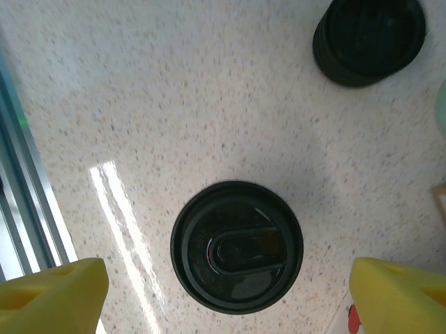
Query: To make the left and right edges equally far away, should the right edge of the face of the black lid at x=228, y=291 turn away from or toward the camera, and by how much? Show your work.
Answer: Normal (right, down, forward): [-0.03, -0.04, -1.00]
Result: turn it 1° away from the camera
